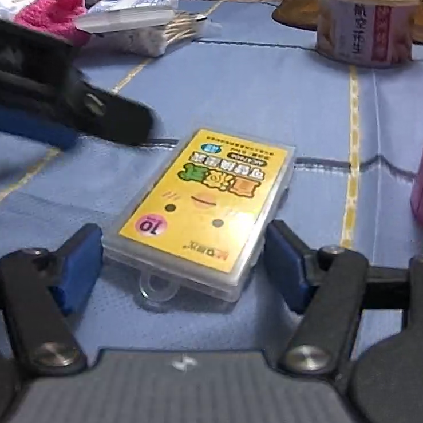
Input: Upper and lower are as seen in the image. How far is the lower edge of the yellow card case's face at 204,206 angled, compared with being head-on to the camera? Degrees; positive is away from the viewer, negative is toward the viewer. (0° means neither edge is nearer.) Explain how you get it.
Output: Normal (right, down, forward): x=0.00, y=-0.69, z=-0.72
Result: -44
